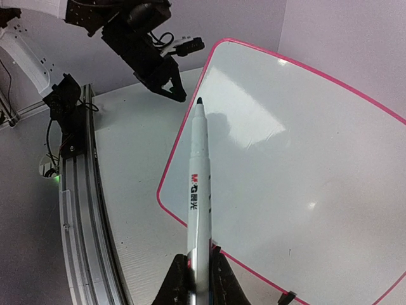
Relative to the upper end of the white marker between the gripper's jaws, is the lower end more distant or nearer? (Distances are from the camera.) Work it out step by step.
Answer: Ends: lower (x=197, y=304); upper (x=200, y=98)
Axis, upper to lower (right, down, forward): [-0.01, 0.92, -0.39]
Result: nearer
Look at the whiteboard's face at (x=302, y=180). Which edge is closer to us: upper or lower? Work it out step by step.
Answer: Normal (right, down, forward): [-0.49, 0.13, -0.86]
Result: upper
